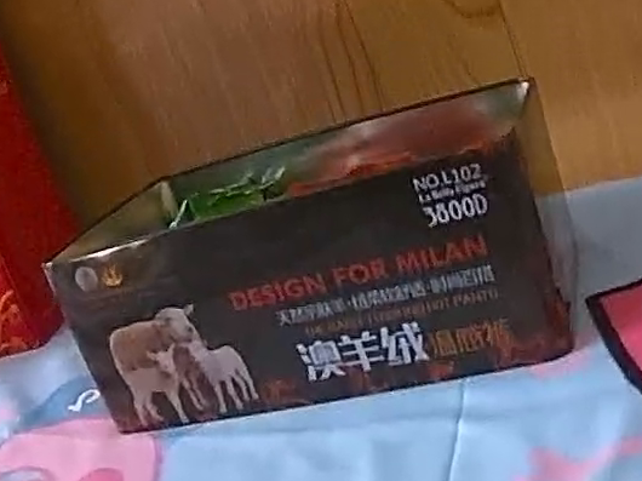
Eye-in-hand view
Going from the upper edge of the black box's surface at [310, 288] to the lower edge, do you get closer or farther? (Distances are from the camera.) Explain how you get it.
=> Normal (right, down, forward): x=-0.26, y=0.34, z=-0.90
Result: Farther.
